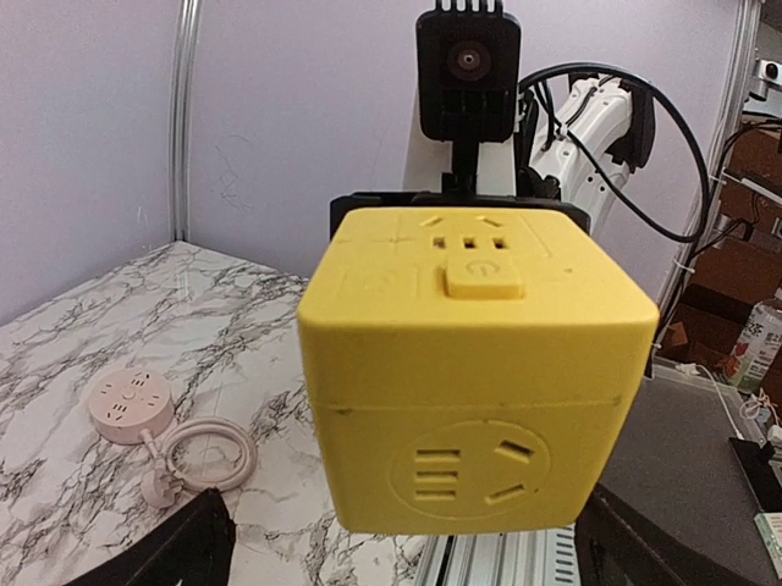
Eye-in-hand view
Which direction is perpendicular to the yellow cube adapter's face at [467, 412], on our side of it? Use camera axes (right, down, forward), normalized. (-0.06, 0.45, -0.89)
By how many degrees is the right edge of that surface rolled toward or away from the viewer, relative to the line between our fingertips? Toward the viewer by 2 degrees
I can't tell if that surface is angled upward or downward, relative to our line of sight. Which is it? Downward
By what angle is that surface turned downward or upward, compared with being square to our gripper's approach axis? Downward by 3 degrees
